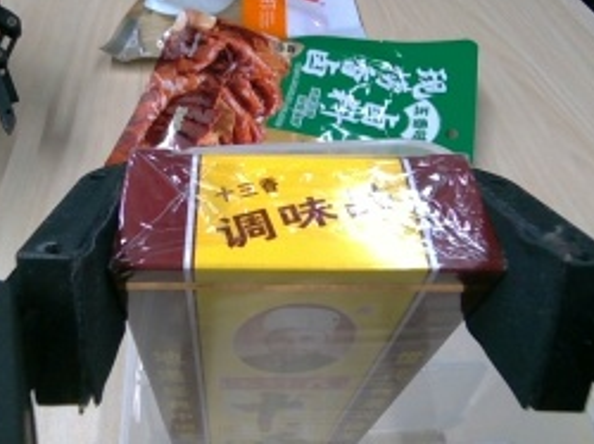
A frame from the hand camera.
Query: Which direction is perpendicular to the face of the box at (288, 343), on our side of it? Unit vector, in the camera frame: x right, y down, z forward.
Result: x=0.09, y=0.80, z=-0.60
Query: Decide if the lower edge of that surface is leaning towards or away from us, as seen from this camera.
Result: Away from us.
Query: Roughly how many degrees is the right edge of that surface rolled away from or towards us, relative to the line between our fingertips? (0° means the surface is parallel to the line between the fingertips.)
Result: 1° away from us.
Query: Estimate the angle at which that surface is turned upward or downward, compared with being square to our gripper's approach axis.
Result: 28° downward.
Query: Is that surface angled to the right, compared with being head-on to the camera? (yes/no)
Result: Yes.
